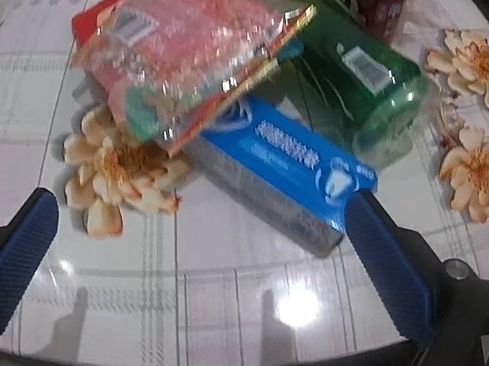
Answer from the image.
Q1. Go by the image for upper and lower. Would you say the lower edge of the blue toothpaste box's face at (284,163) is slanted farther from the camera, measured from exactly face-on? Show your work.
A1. Normal (right, down, forward): [0.03, -0.44, -0.90]
Result: no

